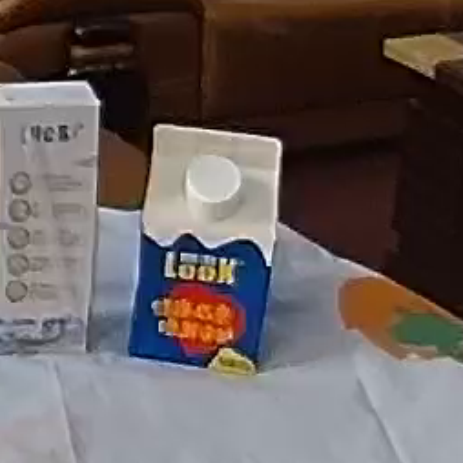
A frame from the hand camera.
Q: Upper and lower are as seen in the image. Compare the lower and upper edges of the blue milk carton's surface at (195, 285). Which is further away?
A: lower
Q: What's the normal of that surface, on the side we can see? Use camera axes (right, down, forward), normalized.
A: (-0.01, 0.37, -0.93)
